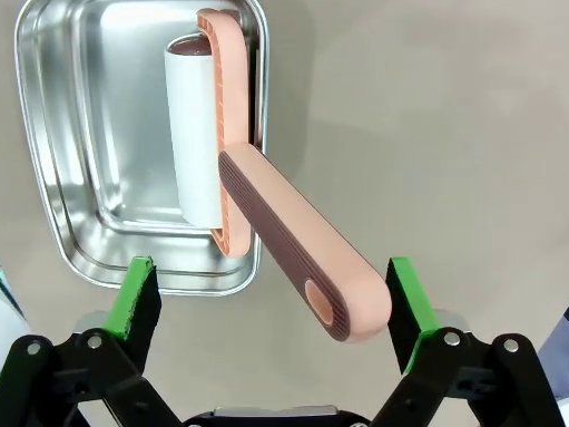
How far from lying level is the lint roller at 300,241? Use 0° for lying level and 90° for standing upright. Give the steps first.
Ends: upper 224,147; lower 377,333
Axis, lower to upper (right, down, forward): x=-0.46, y=-0.55, z=0.70
Up: x=0.04, y=0.57, z=-0.82
Result: 64°.
